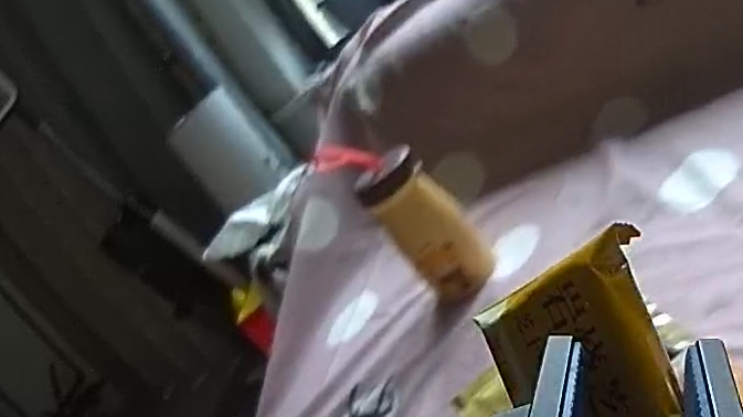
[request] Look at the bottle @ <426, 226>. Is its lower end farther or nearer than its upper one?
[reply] Farther
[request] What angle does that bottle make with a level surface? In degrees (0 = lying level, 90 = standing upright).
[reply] 86 degrees
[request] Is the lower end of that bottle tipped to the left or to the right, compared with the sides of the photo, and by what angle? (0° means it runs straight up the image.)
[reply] 39 degrees right
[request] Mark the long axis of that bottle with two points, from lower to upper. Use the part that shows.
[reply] <479, 290> and <374, 162>
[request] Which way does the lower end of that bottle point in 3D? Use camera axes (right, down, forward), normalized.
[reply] (0.63, 0.75, 0.22)
